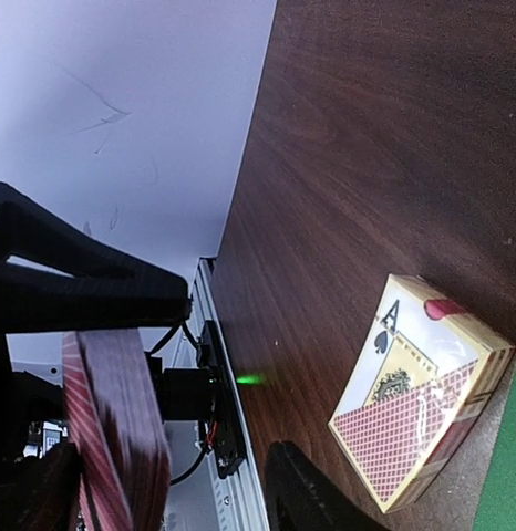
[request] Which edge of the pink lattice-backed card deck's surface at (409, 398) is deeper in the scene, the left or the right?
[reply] the left edge
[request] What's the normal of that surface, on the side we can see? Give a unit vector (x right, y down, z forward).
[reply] [-0.91, -0.06, -0.40]
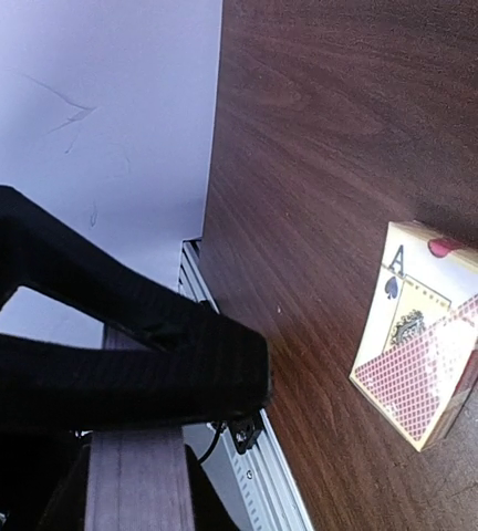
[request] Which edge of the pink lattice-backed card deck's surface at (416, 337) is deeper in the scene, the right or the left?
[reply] the left edge
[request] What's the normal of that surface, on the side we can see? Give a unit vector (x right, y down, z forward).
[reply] [-0.91, 0.09, -0.41]
